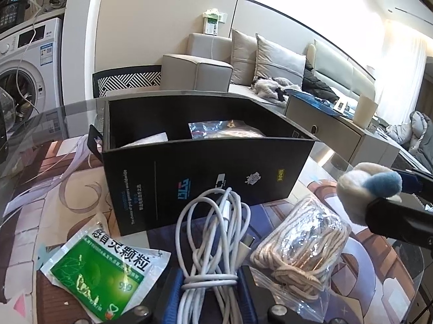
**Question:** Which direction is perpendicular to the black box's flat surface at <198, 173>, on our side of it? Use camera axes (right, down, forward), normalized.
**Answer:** x=0.44, y=0.52, z=-0.73

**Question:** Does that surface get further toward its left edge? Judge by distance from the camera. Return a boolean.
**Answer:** false

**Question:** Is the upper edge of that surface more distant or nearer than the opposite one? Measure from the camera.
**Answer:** nearer

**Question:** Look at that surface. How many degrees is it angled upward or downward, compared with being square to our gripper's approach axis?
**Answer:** down by 35°

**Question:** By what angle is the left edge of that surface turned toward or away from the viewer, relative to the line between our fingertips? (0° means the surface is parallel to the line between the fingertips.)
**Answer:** toward by 25°

